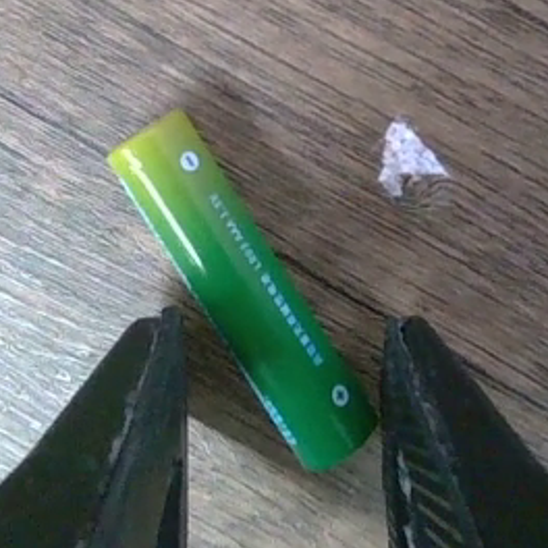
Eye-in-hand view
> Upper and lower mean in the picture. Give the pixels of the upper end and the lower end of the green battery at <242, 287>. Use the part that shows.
<146, 127> and <346, 459>
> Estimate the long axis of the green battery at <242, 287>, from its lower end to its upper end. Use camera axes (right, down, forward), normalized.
x=-0.52, y=-0.84, z=-0.18
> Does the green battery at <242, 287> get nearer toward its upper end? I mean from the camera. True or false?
True.
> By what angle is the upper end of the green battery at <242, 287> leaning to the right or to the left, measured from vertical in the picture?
31 degrees left.
